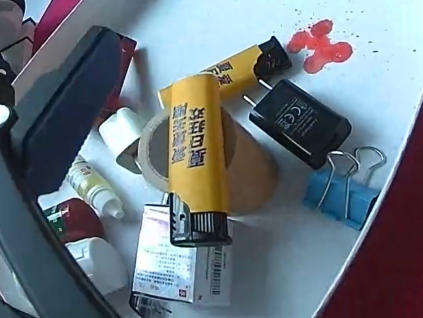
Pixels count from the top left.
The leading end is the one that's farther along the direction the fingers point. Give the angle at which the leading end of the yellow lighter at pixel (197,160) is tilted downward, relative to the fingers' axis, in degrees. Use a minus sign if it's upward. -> -19
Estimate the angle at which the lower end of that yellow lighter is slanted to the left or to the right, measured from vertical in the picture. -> 0°
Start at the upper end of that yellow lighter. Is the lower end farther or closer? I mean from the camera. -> closer
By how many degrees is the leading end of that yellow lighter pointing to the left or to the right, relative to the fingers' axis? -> to the left by 7°
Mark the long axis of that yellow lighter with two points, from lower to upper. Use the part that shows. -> (198,247) and (198,72)
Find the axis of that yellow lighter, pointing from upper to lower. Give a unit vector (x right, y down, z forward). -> (0.00, 0.93, -0.36)
